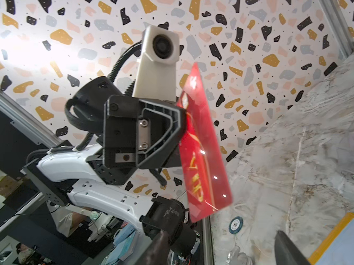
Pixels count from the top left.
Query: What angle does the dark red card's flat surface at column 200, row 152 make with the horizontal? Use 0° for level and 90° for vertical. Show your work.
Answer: Normal (right, down, forward): (-0.93, -0.03, -0.35)
Up: (-0.68, -0.72, -0.14)
Result: 45°
